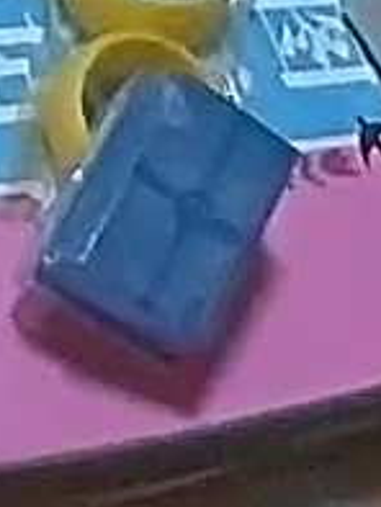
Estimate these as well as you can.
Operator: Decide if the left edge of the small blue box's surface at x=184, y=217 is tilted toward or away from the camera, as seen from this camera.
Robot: toward
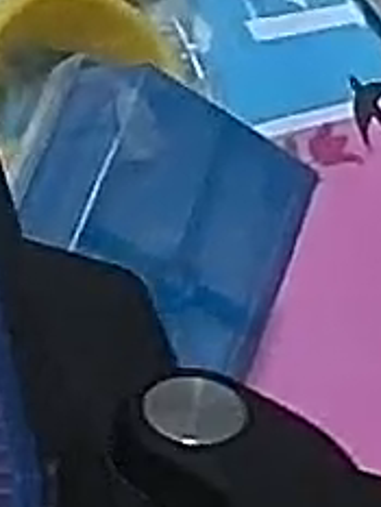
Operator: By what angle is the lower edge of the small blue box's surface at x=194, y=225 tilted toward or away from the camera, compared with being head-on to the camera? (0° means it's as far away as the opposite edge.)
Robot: toward by 4 deg
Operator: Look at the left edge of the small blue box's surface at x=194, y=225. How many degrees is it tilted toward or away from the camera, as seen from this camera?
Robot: toward by 35 deg
